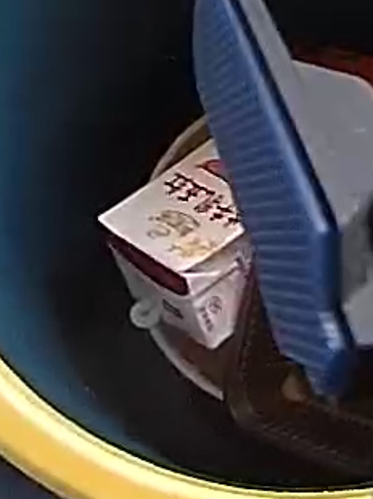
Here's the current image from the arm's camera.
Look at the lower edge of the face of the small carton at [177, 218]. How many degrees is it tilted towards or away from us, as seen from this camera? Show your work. Normal (right, down, forward): [-0.12, -0.51, -0.85]
Result: towards us by 32 degrees
